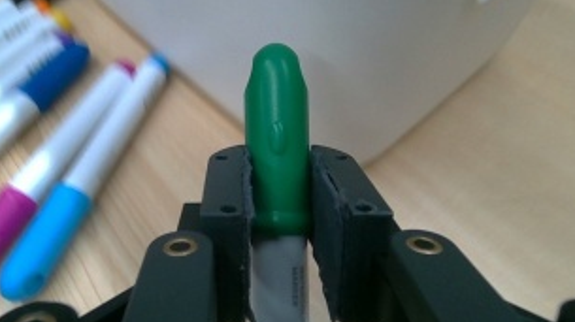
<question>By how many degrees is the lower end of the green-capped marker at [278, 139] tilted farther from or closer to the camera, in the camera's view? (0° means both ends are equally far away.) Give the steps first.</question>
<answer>Ends: lower [279, 234]; upper [278, 43]
Axis, upper to lower (right, down, forward): (0.01, 0.99, -0.13)
Result: 11° closer.</answer>
